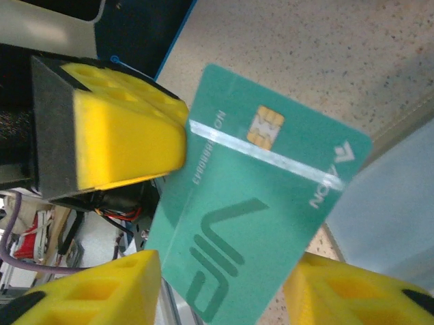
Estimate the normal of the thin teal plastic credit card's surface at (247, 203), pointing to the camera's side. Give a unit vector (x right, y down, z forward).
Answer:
[-0.57, 0.12, -0.81]
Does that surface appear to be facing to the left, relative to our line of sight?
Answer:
Yes
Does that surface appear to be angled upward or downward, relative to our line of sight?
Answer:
Down
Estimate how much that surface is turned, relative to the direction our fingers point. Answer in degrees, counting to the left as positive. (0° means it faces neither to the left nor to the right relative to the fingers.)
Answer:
36
